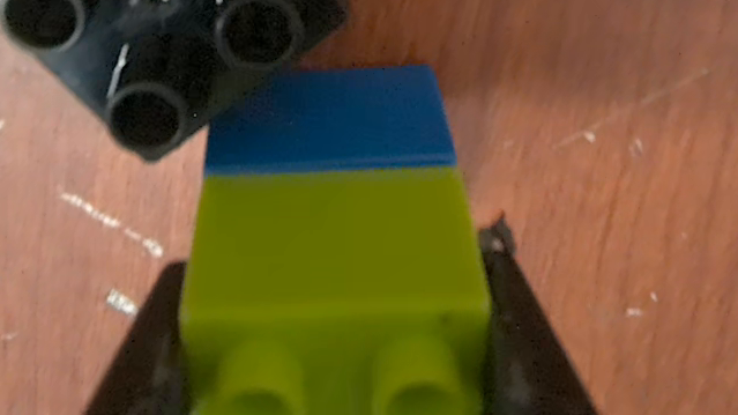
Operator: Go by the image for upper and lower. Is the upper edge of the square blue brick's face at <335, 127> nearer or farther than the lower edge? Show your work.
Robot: Normal (right, down, forward): [0.01, -0.66, -0.75]
Result: Farther
